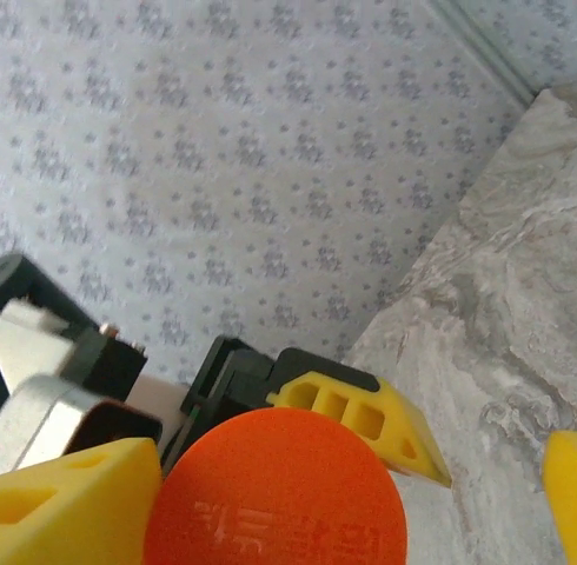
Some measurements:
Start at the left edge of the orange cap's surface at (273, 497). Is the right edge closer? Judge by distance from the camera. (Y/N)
Y
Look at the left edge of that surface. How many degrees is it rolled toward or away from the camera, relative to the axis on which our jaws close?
Toward by 1°
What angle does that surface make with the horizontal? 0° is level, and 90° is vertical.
57°
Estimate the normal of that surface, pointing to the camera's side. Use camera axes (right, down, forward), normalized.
x=-0.11, y=-0.38, z=-0.92
